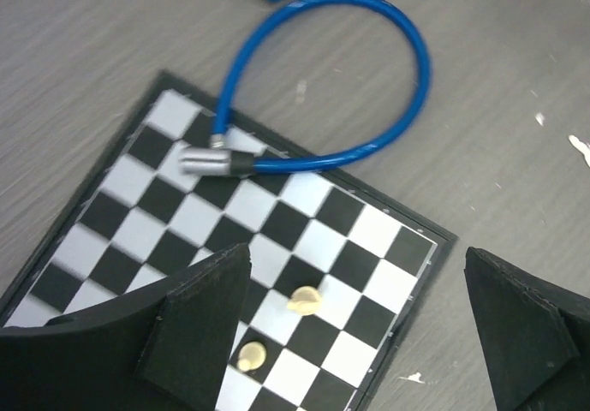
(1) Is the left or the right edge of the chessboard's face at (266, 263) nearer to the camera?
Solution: The right edge.
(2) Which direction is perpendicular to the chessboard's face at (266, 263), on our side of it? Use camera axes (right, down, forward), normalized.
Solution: (-0.14, -0.13, -0.98)
